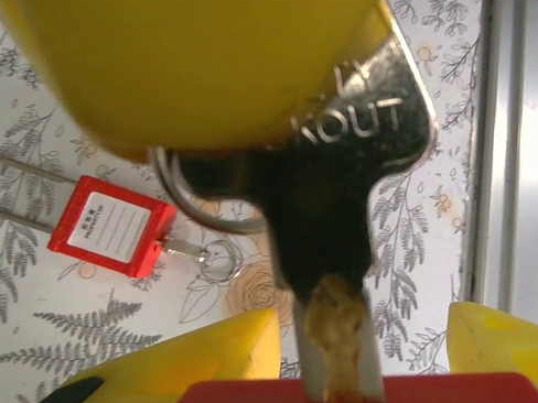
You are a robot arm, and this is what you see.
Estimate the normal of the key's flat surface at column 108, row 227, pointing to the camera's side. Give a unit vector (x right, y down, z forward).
(-0.04, -0.10, -0.99)
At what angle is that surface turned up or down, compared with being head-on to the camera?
3° up.
